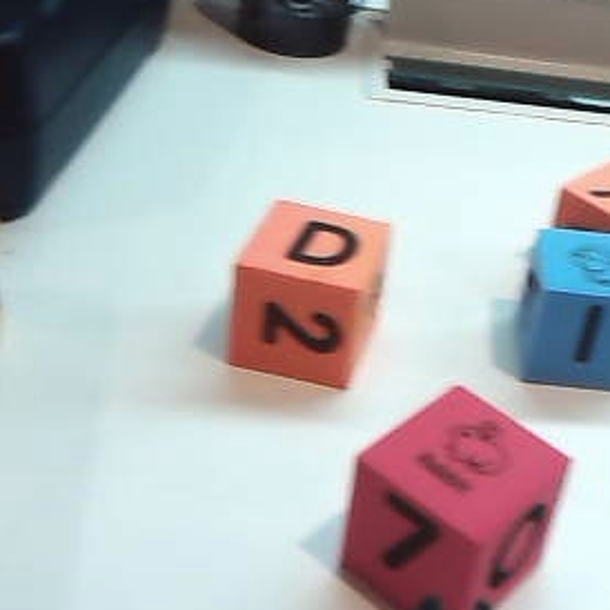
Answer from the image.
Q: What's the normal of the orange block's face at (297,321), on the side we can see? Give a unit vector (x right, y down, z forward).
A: x=-0.30, y=0.56, z=-0.77
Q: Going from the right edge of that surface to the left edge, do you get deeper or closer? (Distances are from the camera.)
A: deeper
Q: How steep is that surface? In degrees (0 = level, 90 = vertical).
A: 90°
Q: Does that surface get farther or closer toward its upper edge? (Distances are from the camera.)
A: closer
